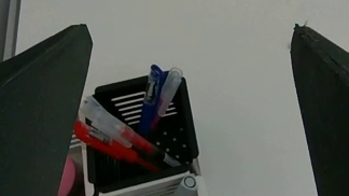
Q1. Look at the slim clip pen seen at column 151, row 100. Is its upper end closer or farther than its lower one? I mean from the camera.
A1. closer

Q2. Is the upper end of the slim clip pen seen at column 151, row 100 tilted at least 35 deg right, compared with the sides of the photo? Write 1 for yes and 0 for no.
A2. 0

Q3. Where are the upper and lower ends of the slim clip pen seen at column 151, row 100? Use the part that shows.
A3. column 159, row 65 and column 143, row 135

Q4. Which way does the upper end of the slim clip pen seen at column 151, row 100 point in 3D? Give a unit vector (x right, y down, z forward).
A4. x=0.21, y=-0.82, z=-0.54

